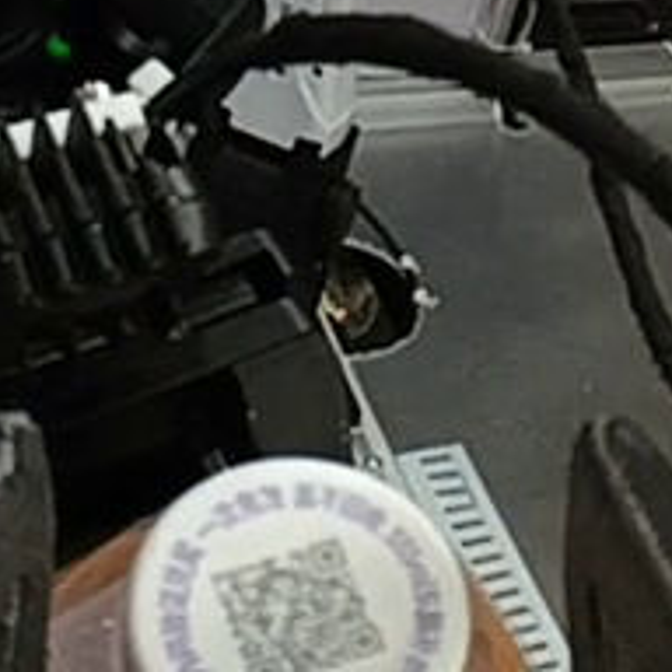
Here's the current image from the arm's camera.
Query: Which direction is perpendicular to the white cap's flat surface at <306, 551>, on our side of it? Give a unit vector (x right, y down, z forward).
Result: [0.11, -0.44, -0.89]
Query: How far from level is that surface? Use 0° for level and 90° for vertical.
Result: 17 degrees
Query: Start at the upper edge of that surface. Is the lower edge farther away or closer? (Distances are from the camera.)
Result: closer
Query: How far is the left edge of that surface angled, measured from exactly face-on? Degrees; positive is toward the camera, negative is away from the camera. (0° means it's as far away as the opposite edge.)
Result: 5
